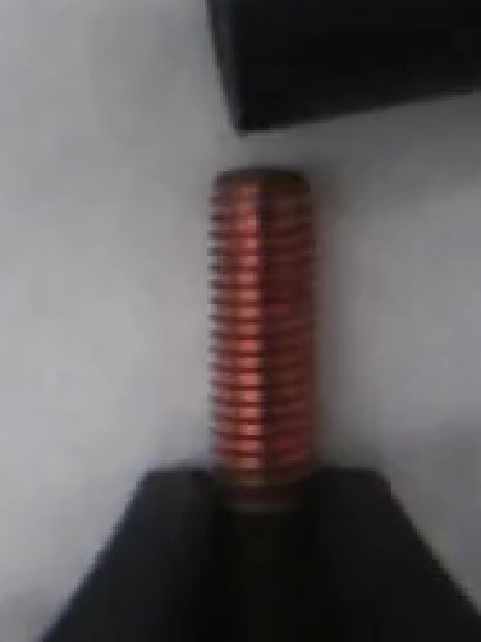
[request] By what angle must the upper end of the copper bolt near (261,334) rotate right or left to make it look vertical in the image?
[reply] Turn it 1 degree right
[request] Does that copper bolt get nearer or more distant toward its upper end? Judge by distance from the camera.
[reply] Nearer
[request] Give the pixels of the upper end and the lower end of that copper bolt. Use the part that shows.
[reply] (257,169) and (264,502)
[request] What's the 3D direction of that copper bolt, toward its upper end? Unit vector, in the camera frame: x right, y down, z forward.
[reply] [-0.02, -0.99, -0.14]
